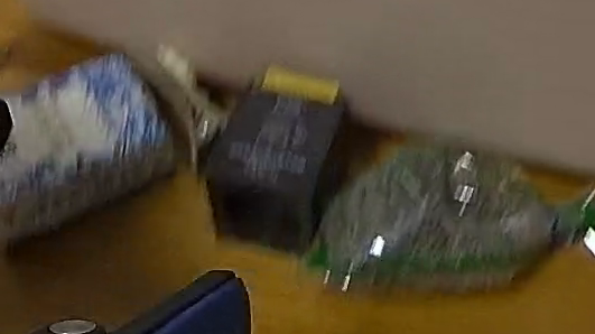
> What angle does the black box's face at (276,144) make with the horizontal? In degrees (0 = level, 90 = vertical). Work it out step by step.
Normal (right, down, forward): x=-0.05, y=-0.65, z=-0.76
Up: x=-0.04, y=-0.67, z=-0.74
Result: 1 deg
